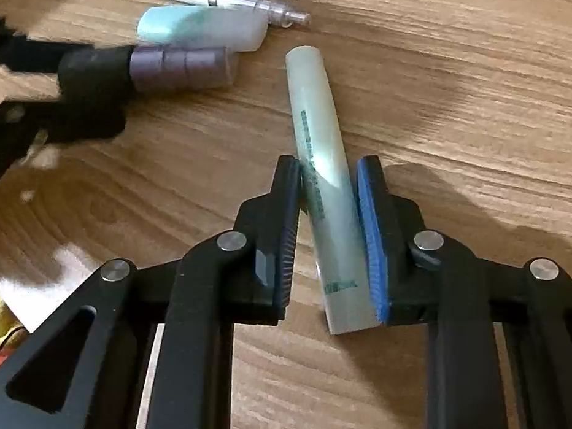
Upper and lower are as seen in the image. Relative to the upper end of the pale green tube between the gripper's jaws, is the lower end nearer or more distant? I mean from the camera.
Nearer
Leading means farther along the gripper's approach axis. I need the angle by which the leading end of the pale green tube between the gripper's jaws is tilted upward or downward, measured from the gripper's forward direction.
37° up
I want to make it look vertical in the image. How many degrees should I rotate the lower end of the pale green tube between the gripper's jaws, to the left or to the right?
Turn it 11° left
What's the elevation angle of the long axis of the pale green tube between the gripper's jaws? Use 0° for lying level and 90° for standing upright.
1°
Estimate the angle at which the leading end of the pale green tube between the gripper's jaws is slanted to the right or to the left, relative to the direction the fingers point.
12° left
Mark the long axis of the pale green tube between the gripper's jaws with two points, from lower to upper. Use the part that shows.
column 357, row 330 and column 302, row 46
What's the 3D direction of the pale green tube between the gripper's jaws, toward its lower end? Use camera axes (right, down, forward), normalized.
[0.12, 0.94, -0.31]
